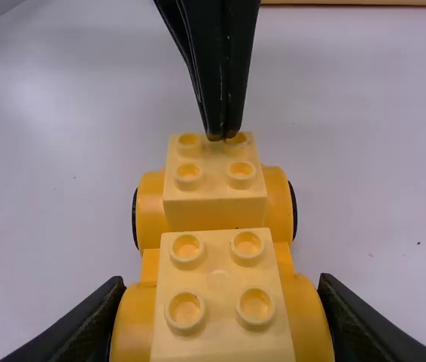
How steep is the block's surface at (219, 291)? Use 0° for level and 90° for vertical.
3°.
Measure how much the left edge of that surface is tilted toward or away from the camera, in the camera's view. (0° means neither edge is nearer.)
Away from the camera by 1°.
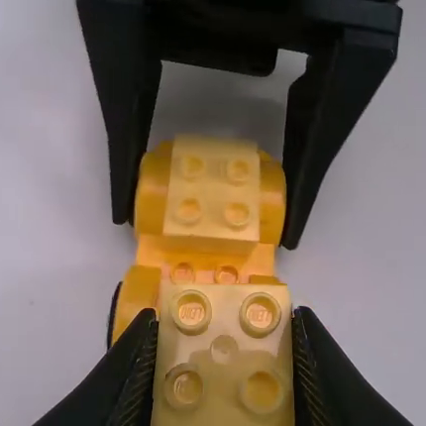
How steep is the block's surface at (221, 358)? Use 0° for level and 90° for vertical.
4°.
